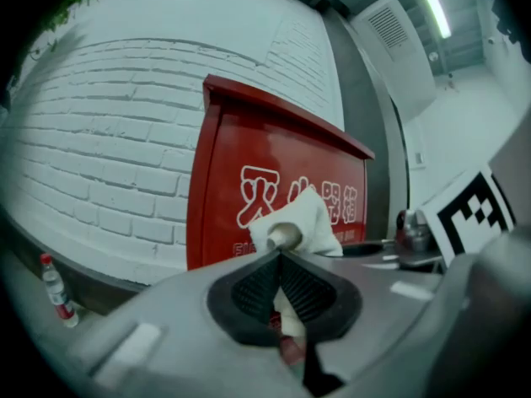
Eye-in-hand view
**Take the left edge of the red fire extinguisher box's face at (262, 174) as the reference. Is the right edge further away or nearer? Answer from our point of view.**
Further away.

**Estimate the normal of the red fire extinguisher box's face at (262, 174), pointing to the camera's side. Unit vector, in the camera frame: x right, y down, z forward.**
[0.38, 0.00, -0.93]

